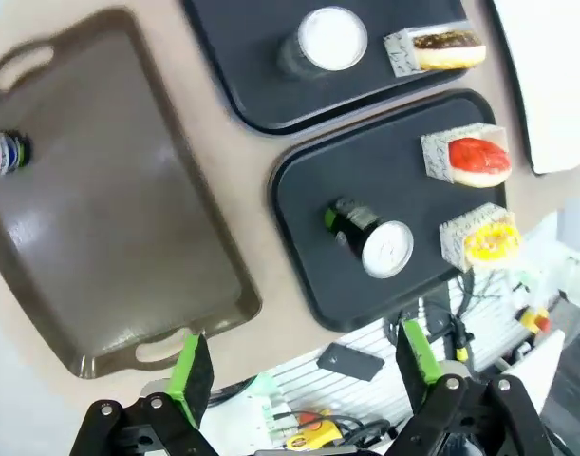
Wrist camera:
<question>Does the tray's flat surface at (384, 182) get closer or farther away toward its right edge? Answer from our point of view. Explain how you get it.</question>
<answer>Normal (right, down, forward): (0.24, 0.31, -0.92)
Result: Farther away</answer>
